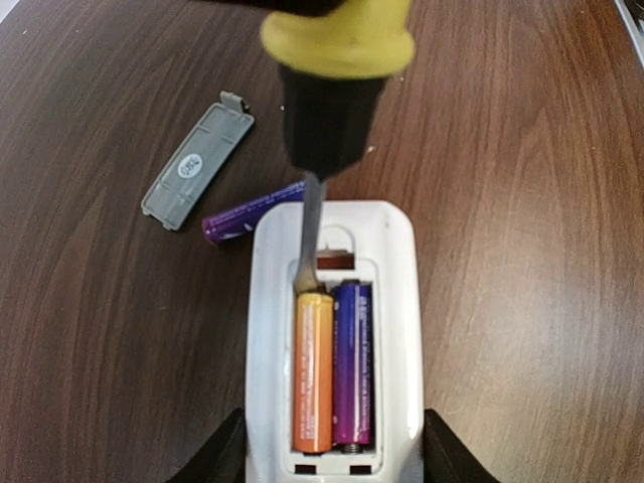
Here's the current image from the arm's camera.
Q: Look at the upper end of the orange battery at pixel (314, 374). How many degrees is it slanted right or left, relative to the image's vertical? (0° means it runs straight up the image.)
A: 2 degrees right
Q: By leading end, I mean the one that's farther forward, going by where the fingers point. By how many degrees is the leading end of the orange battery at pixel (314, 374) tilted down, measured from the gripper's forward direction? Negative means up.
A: -44
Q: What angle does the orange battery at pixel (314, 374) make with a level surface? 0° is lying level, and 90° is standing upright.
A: 8 degrees
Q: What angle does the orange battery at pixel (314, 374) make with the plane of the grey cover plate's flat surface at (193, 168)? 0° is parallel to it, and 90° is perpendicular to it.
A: 7 degrees
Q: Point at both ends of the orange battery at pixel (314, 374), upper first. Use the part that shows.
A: (317, 294) and (311, 453)
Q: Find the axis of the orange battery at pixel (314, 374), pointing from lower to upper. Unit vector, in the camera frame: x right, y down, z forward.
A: (0.04, -0.91, 0.40)
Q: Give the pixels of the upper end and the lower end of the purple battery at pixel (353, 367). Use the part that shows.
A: (352, 282) and (354, 452)
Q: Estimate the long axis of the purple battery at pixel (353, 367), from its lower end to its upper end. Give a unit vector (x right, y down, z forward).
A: (0.01, -0.92, 0.38)
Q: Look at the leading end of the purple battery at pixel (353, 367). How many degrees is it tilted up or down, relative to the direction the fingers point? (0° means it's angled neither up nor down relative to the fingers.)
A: 45 degrees up
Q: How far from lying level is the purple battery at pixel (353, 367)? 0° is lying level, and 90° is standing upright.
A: 6 degrees
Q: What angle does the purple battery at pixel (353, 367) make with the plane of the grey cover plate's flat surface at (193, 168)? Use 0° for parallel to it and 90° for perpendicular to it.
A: 6 degrees
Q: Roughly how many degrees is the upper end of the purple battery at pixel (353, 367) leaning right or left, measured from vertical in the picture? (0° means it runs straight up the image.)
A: 1 degree left
